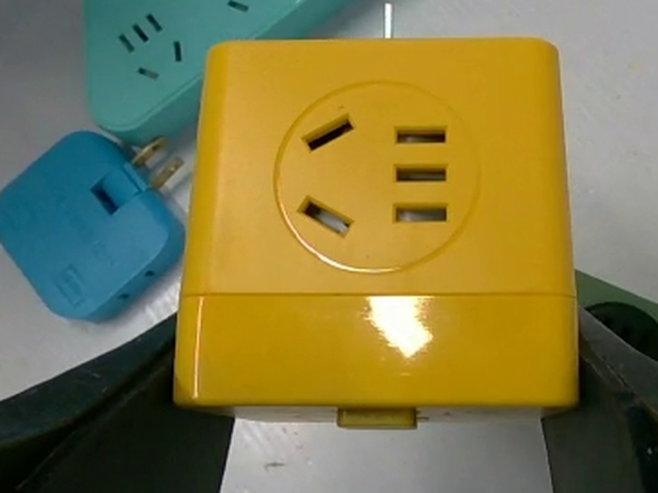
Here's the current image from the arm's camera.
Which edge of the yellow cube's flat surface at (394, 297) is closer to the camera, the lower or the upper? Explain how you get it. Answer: Normal (right, down, forward): [-0.14, -0.23, -0.96]
Result: The lower edge
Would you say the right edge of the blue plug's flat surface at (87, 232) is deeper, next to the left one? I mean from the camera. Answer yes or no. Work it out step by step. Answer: Normal (right, down, forward): [-0.19, -0.18, -0.96]
Result: No
